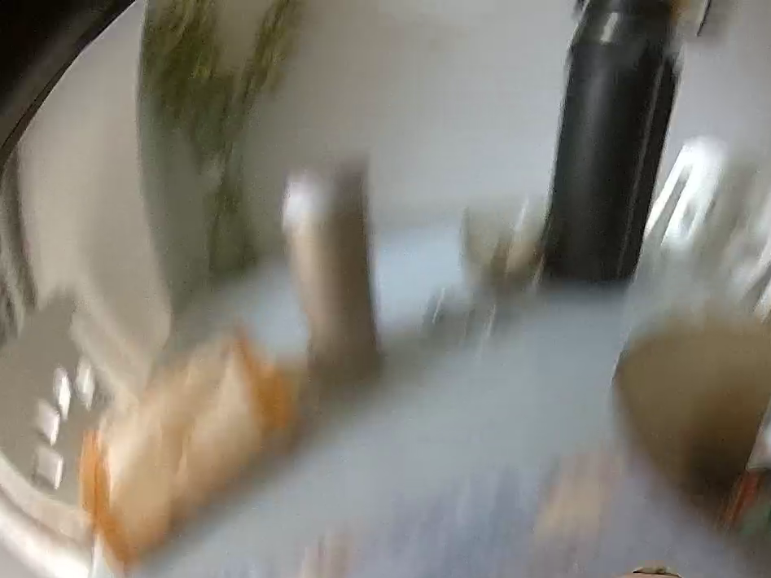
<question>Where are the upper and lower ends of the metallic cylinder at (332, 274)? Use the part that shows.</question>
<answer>(324, 166) and (350, 382)</answer>
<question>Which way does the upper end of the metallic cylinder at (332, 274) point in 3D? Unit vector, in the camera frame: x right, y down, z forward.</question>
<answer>x=-0.13, y=-0.91, z=-0.39</answer>
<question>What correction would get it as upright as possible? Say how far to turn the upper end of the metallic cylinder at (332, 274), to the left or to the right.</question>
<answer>0 degrees</answer>
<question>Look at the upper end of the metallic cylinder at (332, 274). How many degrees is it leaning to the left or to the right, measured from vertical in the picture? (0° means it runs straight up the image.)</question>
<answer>left by 7 degrees</answer>
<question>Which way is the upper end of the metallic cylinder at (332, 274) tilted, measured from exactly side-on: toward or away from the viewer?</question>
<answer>toward</answer>
